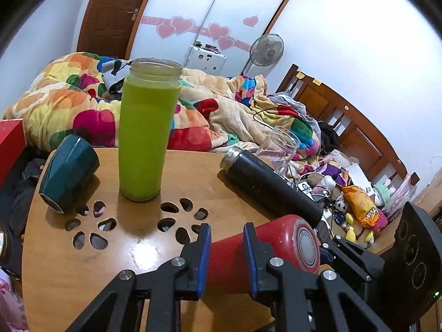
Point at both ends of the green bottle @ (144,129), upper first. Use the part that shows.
(161,59) and (138,201)

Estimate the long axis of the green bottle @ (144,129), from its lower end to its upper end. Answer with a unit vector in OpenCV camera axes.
(0.37, -0.74, -0.56)

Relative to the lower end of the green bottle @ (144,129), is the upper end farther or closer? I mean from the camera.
closer

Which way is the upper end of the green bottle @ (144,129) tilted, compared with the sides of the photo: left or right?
right

